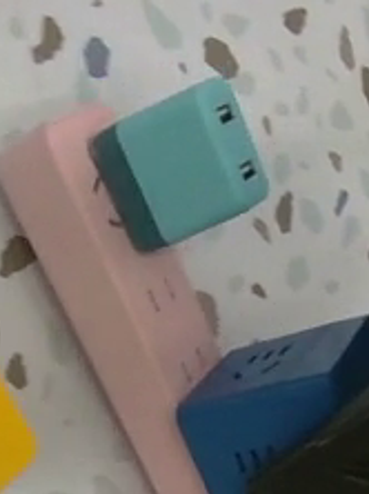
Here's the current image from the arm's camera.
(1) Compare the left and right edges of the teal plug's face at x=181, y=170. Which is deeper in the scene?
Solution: left
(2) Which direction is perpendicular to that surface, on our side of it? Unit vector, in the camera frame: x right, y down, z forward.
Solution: x=-0.28, y=0.18, z=-0.94
